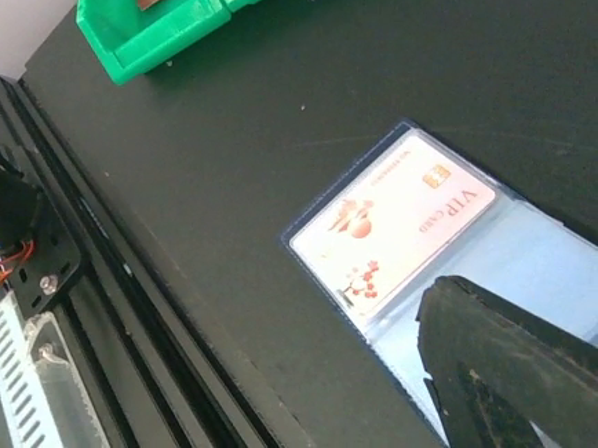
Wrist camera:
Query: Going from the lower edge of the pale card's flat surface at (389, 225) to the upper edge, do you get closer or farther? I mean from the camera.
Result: Farther
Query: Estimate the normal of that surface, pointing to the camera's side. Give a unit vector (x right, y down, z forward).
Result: [-0.43, -0.36, -0.83]
